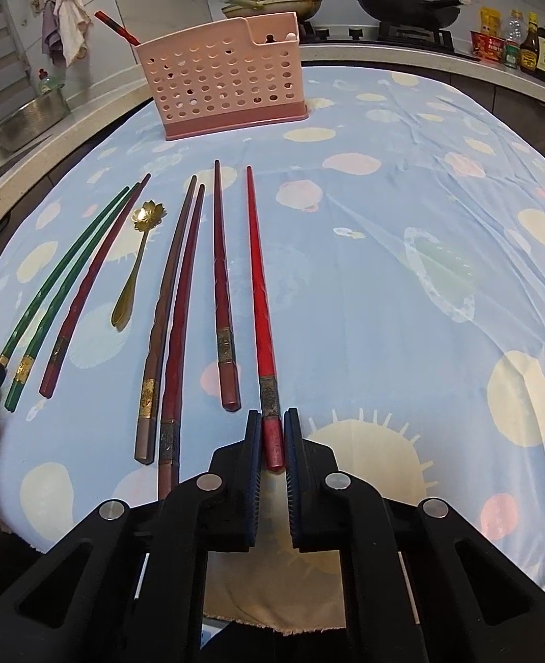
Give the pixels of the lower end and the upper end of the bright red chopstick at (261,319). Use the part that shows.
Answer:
(276,472) and (249,166)
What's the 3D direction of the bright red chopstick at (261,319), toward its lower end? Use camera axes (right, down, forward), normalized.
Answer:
[0.09, 0.81, -0.57]
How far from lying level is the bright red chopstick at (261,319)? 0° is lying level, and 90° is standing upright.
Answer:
1 degree.
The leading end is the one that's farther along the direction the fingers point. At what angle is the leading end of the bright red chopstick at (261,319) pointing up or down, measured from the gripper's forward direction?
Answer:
42 degrees up.
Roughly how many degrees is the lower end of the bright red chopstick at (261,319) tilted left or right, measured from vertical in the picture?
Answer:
5 degrees right.
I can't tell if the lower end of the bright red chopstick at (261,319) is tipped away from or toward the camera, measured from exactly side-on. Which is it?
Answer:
Toward.
